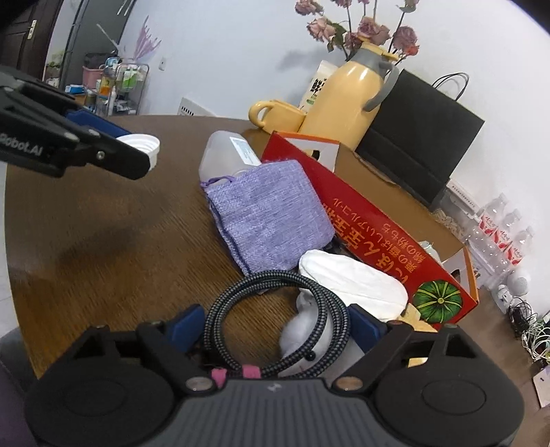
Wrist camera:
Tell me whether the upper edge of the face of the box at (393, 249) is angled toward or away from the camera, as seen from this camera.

toward the camera

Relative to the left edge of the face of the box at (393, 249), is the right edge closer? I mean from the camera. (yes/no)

yes

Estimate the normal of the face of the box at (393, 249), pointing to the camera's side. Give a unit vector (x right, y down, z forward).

[-0.60, 0.25, -0.76]

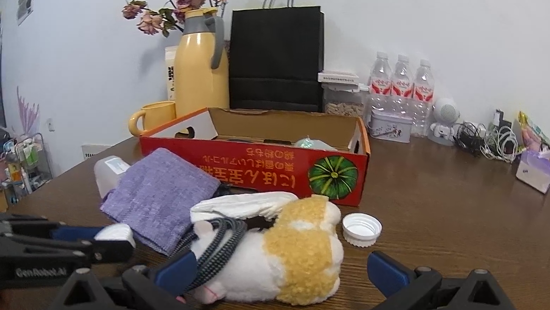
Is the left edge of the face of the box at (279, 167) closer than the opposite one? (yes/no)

no

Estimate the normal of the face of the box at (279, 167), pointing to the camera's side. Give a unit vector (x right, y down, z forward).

[-0.25, 0.37, -0.89]

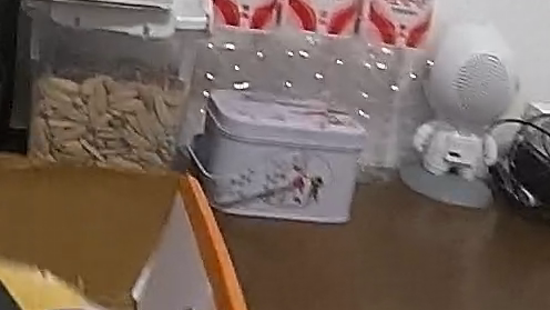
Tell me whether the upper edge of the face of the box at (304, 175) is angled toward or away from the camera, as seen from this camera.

toward the camera

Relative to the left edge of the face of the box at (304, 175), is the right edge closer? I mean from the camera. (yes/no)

no

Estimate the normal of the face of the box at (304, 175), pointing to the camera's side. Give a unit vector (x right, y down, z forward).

[0.31, 0.31, -0.90]

